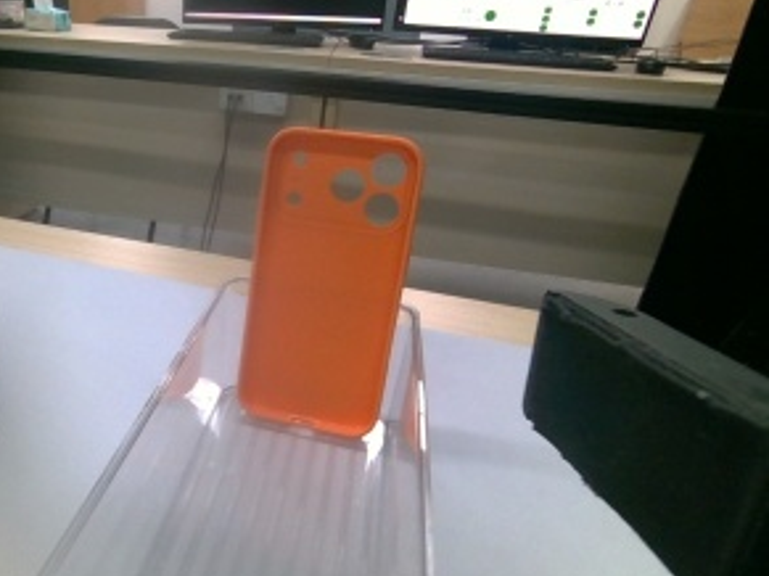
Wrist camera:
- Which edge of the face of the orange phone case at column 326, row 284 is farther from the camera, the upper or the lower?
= Lower
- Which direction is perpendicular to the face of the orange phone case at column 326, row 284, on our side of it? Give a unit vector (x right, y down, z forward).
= [0.03, 0.19, -0.98]
